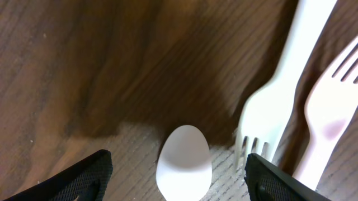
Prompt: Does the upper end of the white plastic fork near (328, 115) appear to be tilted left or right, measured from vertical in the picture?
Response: right

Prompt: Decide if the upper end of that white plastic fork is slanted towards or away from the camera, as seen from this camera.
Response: towards

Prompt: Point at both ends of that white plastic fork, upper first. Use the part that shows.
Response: (351, 36) and (308, 187)

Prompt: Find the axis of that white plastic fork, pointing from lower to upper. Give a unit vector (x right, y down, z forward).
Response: x=0.11, y=-0.97, z=-0.20

